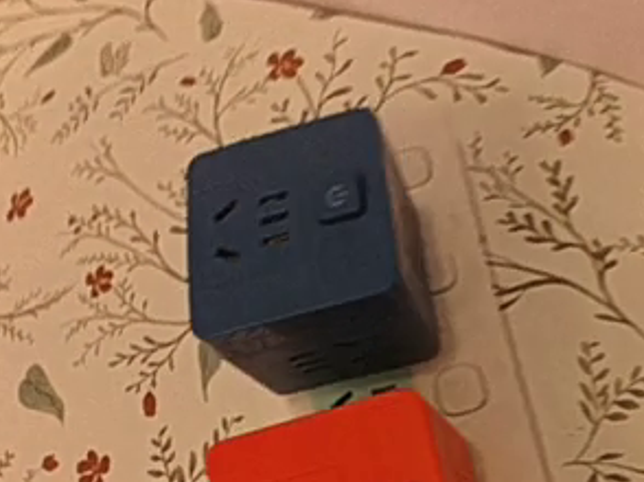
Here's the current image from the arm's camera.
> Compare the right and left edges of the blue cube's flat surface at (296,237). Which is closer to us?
Right
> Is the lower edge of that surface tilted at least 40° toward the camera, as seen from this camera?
No
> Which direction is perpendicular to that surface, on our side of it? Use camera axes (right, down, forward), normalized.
x=-0.29, y=-0.41, z=-0.87
